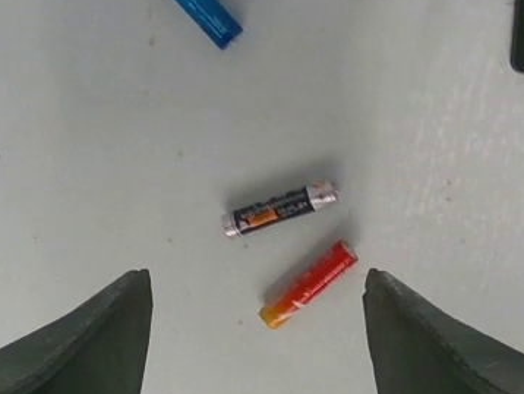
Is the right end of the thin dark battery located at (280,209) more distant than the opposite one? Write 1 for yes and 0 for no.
0
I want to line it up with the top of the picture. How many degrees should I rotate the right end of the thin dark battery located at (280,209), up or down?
Turn it 19 degrees down
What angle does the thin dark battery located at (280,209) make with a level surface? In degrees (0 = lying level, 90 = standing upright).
0 degrees
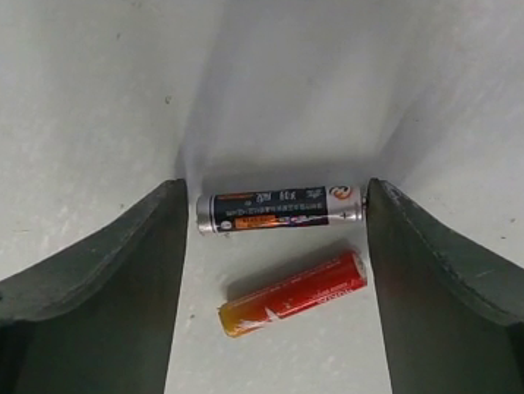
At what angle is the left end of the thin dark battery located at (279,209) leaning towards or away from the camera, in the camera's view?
1 degree away
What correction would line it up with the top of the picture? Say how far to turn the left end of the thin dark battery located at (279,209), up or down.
Turn it 4 degrees up
